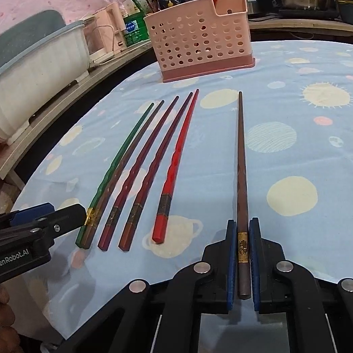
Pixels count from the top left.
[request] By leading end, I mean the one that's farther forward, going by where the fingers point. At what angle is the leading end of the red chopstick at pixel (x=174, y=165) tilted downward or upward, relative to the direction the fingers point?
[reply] up by 32°
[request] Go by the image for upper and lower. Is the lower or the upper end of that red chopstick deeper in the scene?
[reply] upper
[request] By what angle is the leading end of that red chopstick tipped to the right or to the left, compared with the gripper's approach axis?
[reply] left by 3°
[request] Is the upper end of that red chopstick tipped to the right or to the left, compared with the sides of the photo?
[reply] right
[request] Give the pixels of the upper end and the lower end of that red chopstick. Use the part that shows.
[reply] (x=197, y=90) and (x=157, y=243)
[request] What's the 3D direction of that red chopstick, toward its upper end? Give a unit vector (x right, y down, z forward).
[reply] (0.17, -0.73, 0.66)
